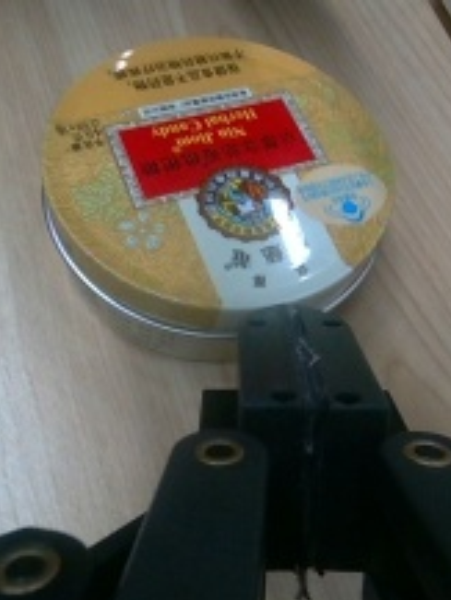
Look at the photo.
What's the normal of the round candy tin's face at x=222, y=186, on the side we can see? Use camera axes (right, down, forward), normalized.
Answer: (0.09, -0.47, -0.88)
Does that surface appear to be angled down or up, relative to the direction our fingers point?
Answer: Up.
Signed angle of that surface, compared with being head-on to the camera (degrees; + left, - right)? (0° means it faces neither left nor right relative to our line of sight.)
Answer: -7
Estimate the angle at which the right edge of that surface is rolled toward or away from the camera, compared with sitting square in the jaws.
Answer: 5° away.
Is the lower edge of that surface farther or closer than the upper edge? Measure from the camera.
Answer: Closer.
